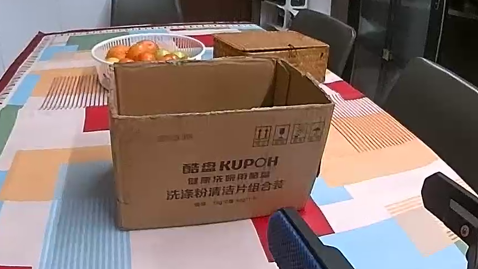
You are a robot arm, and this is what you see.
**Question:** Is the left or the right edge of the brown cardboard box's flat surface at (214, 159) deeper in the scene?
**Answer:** Right.

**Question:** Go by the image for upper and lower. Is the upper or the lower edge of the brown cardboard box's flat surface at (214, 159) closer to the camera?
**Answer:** Upper.

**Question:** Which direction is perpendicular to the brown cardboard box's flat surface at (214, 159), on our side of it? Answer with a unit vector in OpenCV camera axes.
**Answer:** [0.29, 0.53, -0.79]

